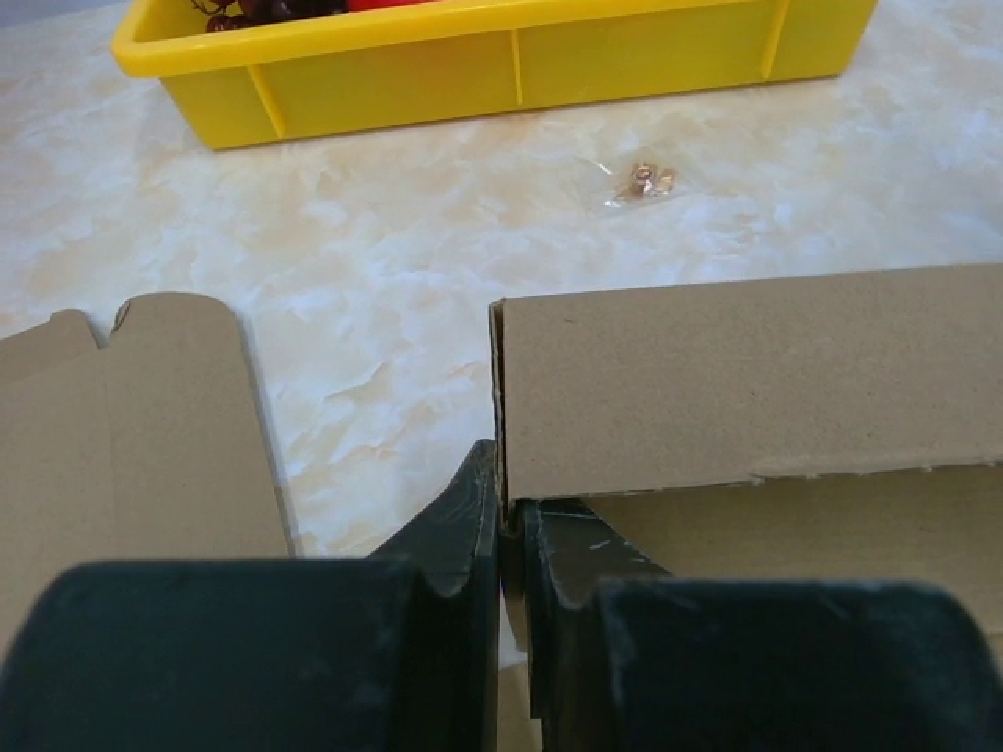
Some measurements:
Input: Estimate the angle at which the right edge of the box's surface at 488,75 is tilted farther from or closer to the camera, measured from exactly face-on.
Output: 5 degrees farther from the camera
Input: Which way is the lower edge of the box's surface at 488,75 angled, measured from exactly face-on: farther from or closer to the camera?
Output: farther from the camera
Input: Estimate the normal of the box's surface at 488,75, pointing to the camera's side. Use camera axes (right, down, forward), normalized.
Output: [0.08, 0.92, -0.39]
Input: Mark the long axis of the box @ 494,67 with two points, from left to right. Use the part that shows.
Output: 126,94 and 866,44
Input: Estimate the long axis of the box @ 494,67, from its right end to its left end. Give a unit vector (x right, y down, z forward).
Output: [-1.00, 0.08, -0.02]
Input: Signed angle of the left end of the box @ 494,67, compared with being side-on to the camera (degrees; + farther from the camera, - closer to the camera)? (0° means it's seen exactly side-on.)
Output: -3
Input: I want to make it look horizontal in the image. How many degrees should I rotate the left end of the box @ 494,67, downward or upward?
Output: turn it 4 degrees upward
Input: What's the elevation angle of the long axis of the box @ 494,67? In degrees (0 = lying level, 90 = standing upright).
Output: 4 degrees
